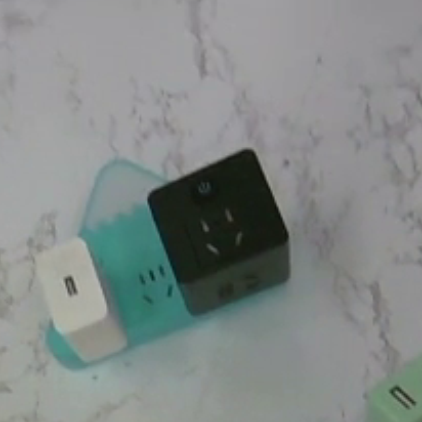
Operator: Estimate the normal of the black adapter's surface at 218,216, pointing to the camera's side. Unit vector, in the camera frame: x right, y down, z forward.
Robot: [-0.09, -0.43, -0.90]
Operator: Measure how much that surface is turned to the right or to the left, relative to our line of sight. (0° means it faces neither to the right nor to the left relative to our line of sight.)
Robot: To the left by 5 degrees.
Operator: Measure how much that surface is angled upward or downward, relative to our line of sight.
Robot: Upward by 25 degrees.
